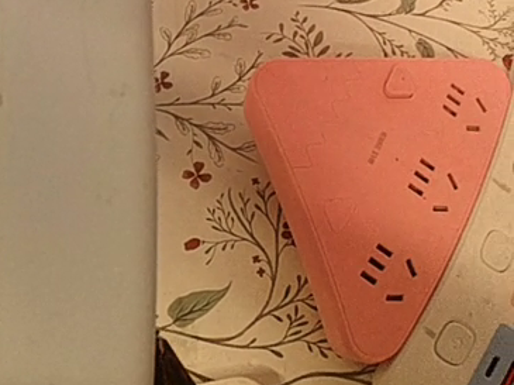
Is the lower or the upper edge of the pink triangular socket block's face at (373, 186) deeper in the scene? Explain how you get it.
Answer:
Normal (right, down, forward): (0.12, -0.24, -0.96)
Result: upper
